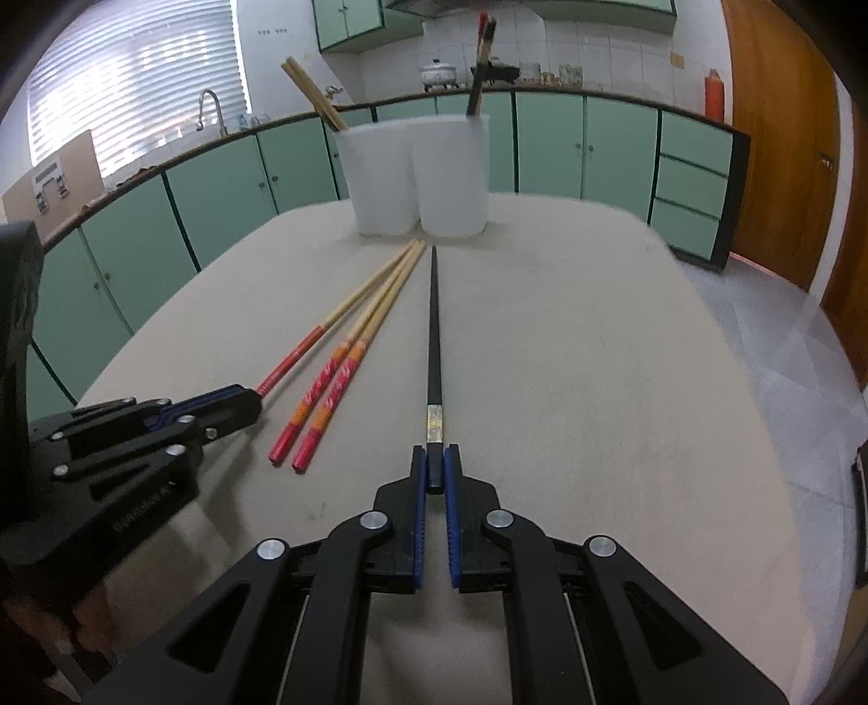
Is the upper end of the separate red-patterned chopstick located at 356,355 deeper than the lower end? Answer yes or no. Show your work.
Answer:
Ends: upper 424,243; lower 296,471
Axis, lower to upper (right, down, forward): (0.21, -0.65, 0.73)
Result: yes
